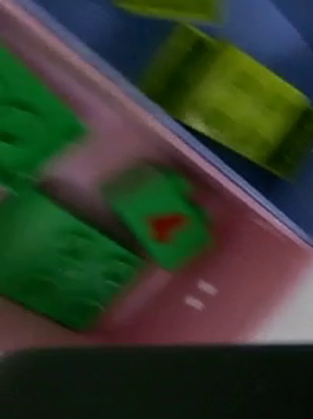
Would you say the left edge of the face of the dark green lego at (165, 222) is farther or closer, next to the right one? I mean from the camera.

Closer

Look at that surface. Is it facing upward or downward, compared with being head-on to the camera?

Down

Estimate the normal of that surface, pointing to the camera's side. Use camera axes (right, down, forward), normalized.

x=0.28, y=0.25, z=-0.93

